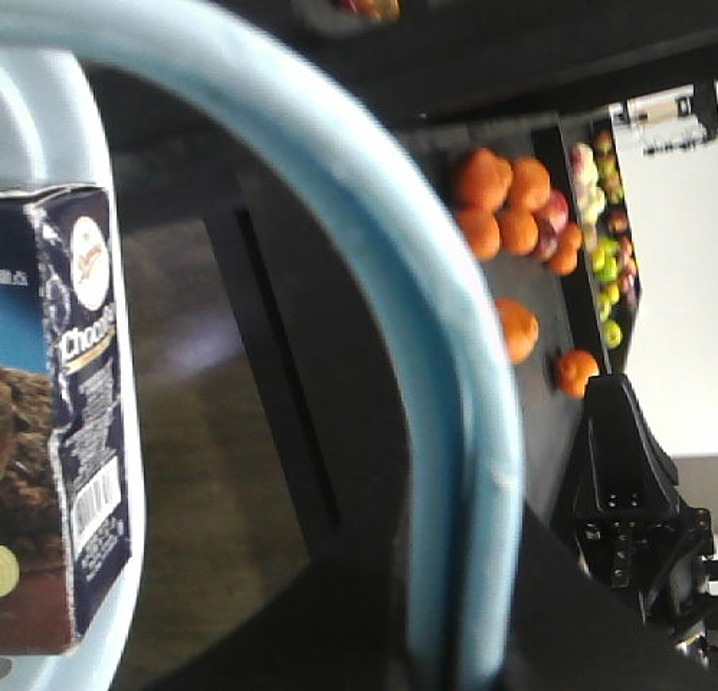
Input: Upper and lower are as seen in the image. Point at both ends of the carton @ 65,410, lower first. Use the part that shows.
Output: 66,651 and 65,185
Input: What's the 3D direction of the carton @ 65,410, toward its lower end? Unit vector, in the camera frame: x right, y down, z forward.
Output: x=-0.05, y=0.98, z=0.19
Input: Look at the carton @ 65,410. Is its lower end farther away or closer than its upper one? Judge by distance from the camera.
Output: Farther away
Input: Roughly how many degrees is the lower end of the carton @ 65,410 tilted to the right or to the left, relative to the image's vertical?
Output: 0°
